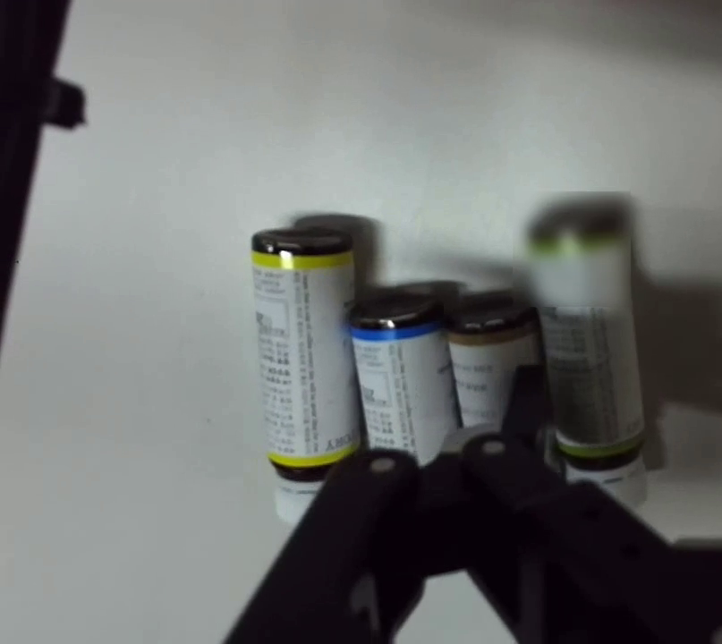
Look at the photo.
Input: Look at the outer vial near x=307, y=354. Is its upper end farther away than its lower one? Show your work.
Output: Ends: upper x=297, y=228; lower x=317, y=481
Axis, lower to upper (right, down, forward): (-0.05, -0.97, -0.25)
Result: no
